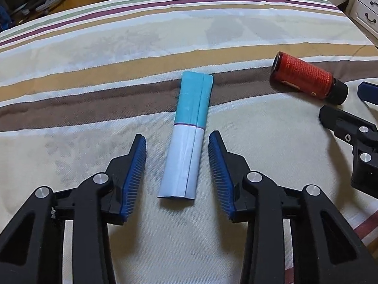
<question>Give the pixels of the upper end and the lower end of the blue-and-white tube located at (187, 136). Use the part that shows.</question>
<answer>(197, 71) and (176, 201)</answer>
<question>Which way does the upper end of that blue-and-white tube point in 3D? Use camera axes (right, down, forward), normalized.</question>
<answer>(0.14, -0.92, 0.36)</answer>
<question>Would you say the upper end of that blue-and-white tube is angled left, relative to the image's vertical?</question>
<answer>No</answer>
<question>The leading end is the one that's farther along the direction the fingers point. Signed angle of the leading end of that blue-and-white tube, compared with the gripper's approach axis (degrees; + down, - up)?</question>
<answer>-39</answer>
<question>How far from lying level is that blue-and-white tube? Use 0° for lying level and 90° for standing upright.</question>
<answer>2°</answer>
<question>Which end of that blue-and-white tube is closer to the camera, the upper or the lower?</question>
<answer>Lower</answer>
